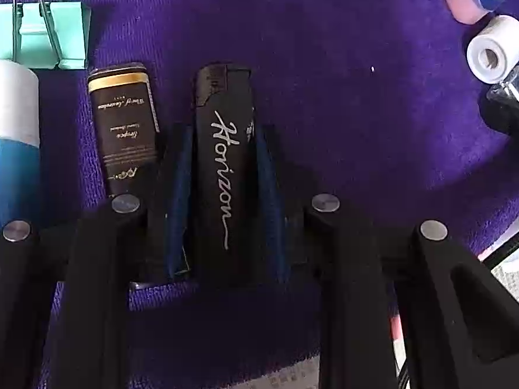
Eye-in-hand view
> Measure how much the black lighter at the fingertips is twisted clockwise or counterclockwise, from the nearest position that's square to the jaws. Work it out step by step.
Ends: upper (223, 64); lower (223, 283)
Axis, lower to upper (right, down, forward): x=-0.02, y=-1.00, z=0.06
Fingers: x=-0.10, y=-0.63, z=0.77
Result: 0 degrees
